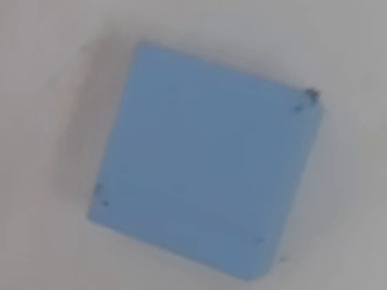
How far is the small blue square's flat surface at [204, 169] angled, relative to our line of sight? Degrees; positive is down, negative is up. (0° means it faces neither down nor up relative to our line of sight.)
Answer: -2
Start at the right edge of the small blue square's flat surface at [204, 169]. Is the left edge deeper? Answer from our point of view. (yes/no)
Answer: Yes
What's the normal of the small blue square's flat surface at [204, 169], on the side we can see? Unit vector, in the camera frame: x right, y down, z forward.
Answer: (-0.25, -0.05, -0.97)
